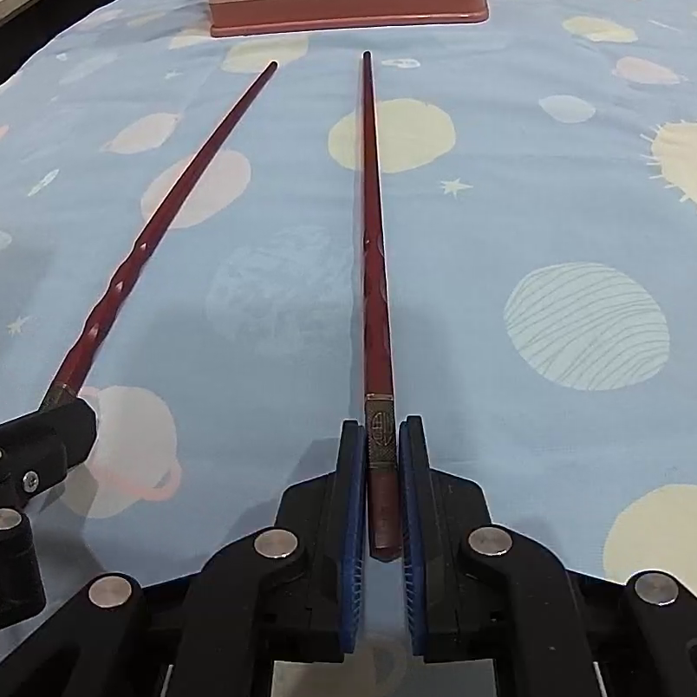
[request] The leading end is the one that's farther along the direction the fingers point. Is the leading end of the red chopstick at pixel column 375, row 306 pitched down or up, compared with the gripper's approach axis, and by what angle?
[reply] up by 34 degrees
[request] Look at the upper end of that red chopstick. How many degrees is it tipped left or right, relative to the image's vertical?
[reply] left by 2 degrees
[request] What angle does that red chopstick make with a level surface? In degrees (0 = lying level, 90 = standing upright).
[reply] 2 degrees
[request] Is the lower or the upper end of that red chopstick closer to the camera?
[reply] lower
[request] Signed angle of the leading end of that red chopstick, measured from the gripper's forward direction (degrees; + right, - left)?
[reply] -3
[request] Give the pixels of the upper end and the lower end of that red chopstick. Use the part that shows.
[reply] column 365, row 52 and column 386, row 560
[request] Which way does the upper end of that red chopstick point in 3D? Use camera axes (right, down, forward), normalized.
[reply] [0.00, -0.80, 0.60]
